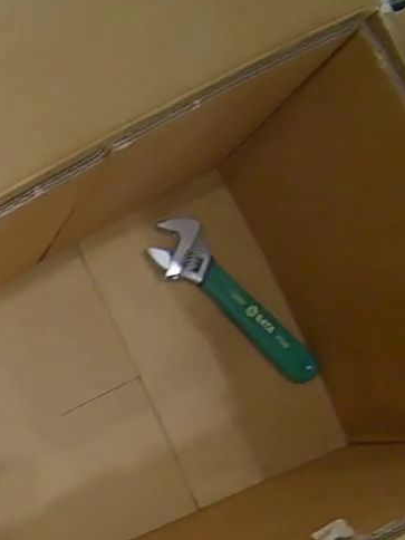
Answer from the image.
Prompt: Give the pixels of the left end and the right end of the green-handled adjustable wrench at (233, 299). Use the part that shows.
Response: (156, 226) and (311, 379)

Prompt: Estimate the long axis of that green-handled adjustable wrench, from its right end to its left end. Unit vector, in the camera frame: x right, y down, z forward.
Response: (-0.69, -0.72, -0.06)

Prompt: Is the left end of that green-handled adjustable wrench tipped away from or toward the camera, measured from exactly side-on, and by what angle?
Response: toward the camera by 7 degrees

